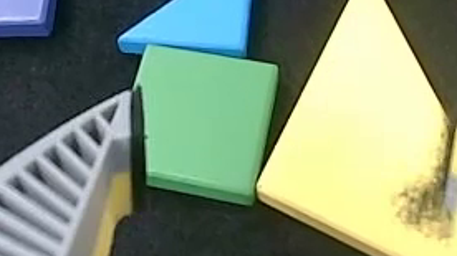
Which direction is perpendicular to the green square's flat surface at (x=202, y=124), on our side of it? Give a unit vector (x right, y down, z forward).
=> (-0.05, -0.34, -0.94)
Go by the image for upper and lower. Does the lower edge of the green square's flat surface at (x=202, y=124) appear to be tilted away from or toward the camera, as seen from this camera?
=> toward the camera
